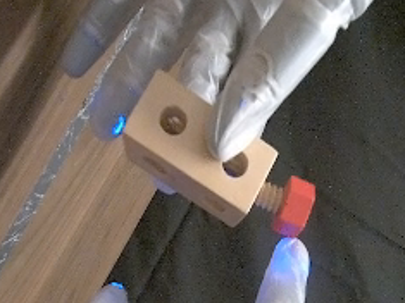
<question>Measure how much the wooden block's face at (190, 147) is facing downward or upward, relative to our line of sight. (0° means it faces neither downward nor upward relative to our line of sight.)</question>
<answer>21° up</answer>
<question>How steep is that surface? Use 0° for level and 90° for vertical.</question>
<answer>81°</answer>
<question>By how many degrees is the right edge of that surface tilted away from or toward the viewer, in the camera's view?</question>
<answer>6° away</answer>
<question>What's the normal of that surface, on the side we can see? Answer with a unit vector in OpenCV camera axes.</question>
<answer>(0.13, -0.34, -0.93)</answer>
